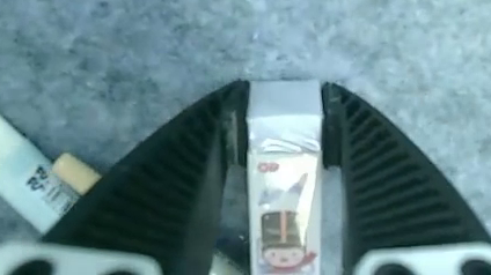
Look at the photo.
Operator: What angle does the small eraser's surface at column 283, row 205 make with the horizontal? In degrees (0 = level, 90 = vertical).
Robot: 1 deg
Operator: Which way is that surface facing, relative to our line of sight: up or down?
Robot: down
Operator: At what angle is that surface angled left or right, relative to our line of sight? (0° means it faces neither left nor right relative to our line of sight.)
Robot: left by 2 deg
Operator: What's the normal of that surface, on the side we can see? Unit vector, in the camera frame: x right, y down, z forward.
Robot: [-0.09, 0.58, -0.81]
